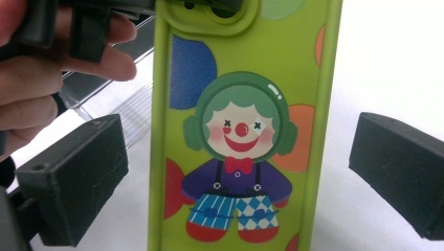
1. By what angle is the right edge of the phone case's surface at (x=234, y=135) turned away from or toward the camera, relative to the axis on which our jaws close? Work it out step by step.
Normal (right, down, forward): x=0.03, y=0.10, z=-0.99
Line between the fingertips: x=1.00, y=0.01, z=0.01
Result: away by 1 degree
